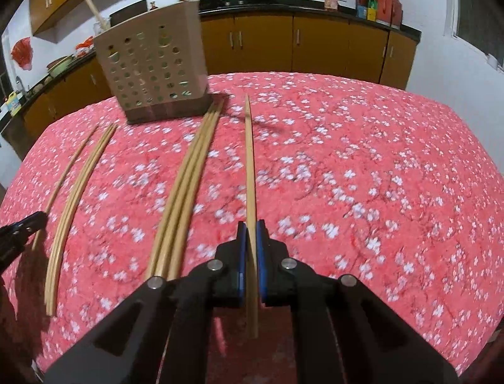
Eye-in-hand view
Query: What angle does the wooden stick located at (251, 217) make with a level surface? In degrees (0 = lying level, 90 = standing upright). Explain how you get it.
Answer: Ends: upper (248, 94); lower (254, 338)
Axis, lower to upper (right, down, forward): (-0.02, -0.80, 0.60)
Up: (-0.04, -0.58, -0.82)
Result: 2 degrees
